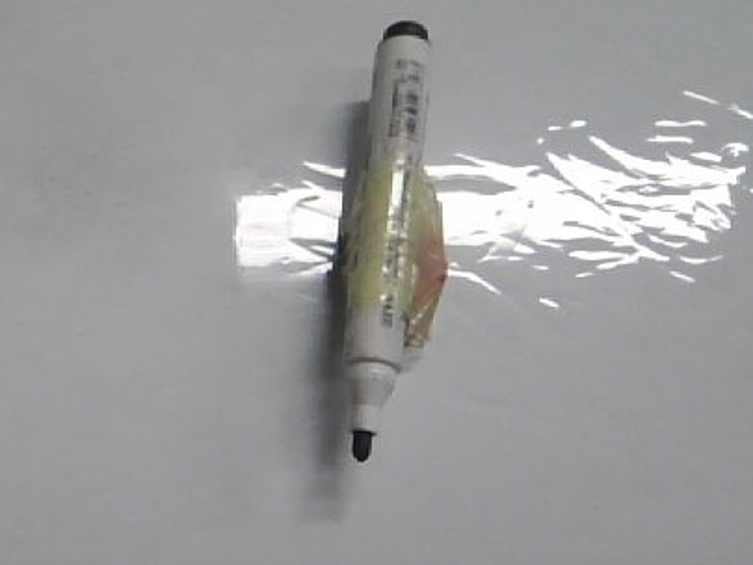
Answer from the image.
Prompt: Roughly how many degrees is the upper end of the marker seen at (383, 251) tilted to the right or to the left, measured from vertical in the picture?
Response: 6° to the right

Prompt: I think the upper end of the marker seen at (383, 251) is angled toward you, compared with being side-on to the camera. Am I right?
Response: no

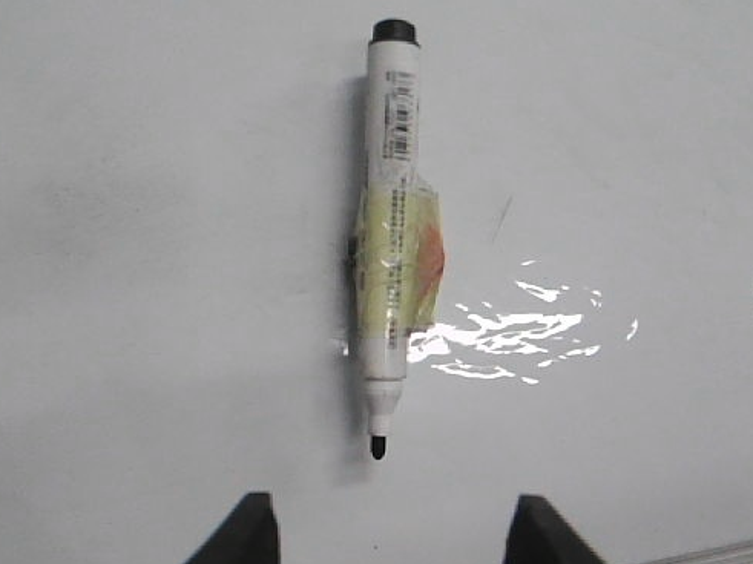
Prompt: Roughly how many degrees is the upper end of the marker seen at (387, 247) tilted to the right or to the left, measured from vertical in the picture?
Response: 2° to the right

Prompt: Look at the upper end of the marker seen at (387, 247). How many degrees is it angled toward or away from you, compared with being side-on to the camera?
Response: 5° away from me

